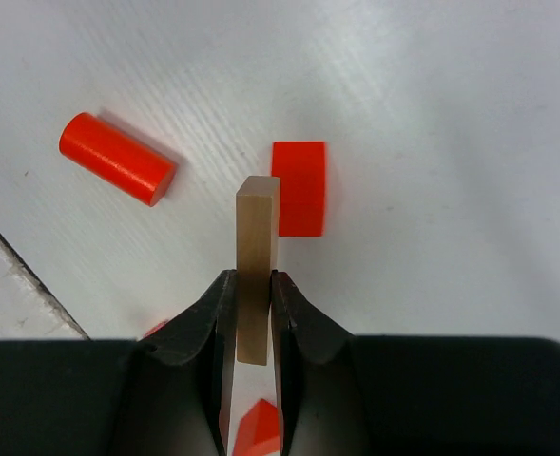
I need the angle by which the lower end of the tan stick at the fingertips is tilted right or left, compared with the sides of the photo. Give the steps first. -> Ends: lower x=250, y=364; upper x=261, y=176
Result: Left by 3 degrees.
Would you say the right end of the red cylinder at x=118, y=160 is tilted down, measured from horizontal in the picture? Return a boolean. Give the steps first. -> Ends: right x=167, y=188; left x=65, y=128
Result: True
